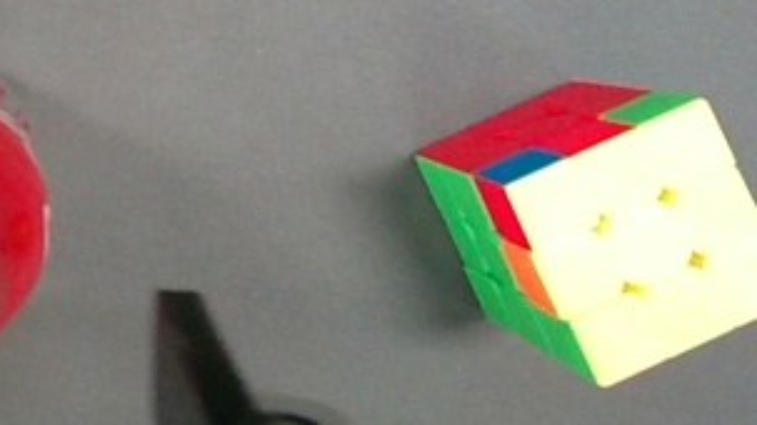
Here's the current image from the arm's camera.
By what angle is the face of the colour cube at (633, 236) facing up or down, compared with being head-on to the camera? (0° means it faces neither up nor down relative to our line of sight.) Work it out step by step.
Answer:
Normal (right, down, forward): (0.35, 0.19, -0.92)
Result: Down by 13°.
